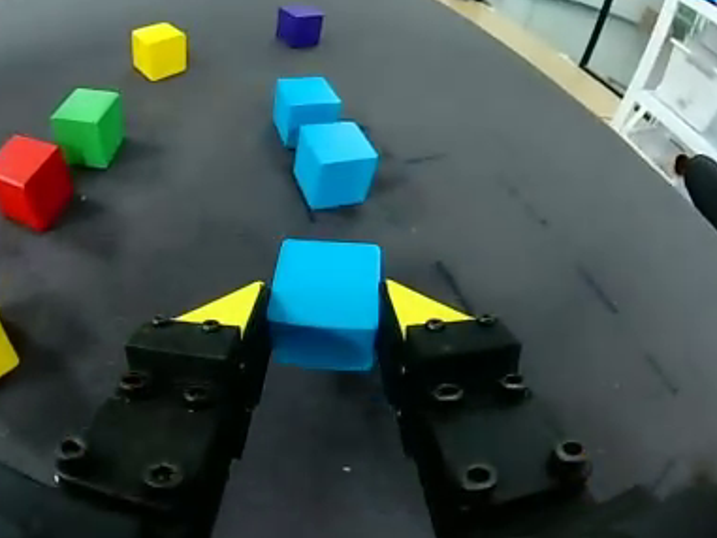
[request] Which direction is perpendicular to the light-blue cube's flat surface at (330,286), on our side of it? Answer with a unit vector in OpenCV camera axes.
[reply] (0.01, -0.63, -0.77)
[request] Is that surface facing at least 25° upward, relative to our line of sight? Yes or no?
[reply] Yes
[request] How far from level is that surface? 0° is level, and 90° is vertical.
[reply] 13°
